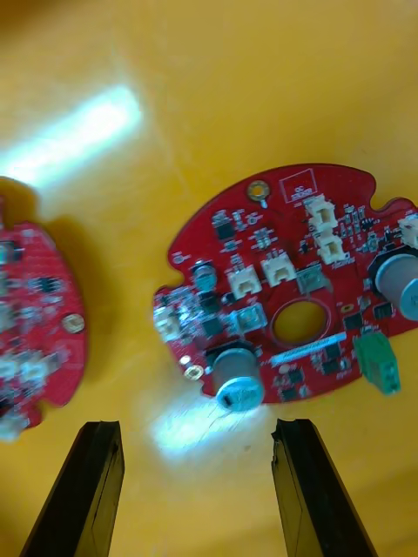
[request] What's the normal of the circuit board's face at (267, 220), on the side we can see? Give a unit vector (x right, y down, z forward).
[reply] [0.08, 0.46, -0.88]
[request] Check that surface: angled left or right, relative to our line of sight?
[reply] right
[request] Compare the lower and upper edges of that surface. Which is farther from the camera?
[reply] lower
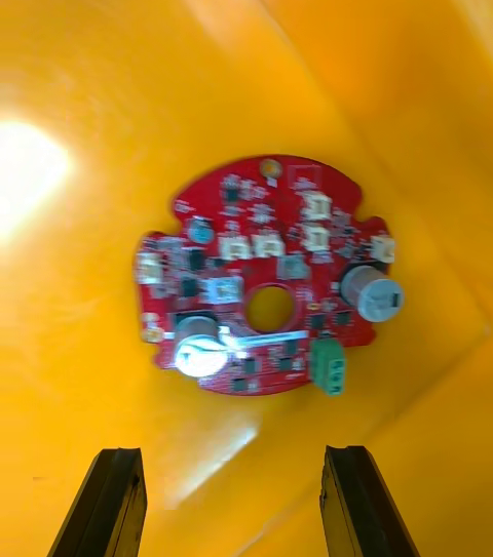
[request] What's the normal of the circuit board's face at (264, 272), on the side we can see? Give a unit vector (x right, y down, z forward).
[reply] [0.21, 0.35, -0.91]
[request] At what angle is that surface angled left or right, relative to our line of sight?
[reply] right by 15°
